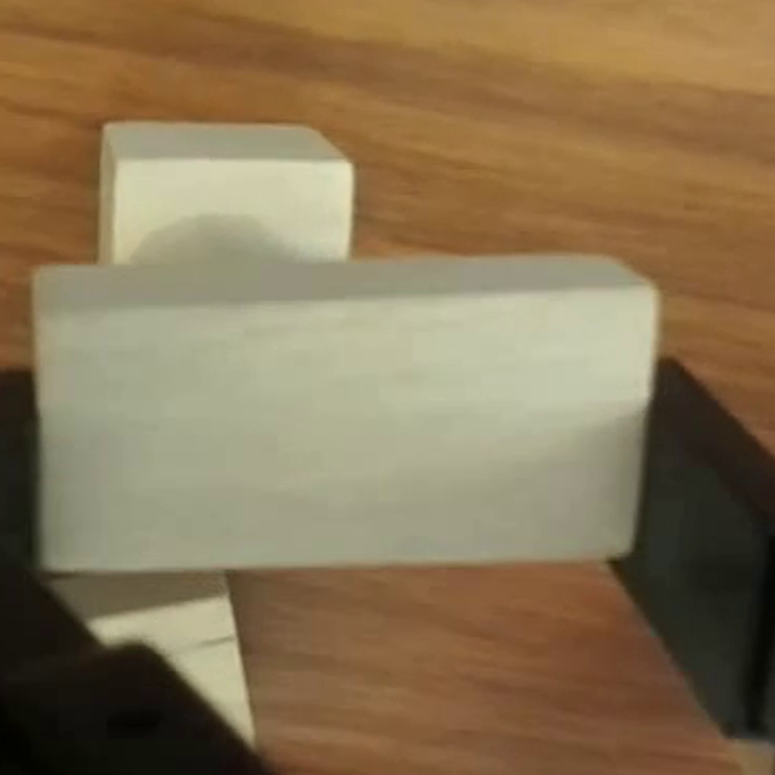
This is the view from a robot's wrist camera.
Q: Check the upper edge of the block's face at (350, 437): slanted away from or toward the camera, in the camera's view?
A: Toward the camera.
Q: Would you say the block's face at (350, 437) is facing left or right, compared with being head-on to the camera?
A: Right.
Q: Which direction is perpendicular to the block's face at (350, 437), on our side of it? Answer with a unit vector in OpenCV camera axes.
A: x=0.22, y=0.30, z=-0.93
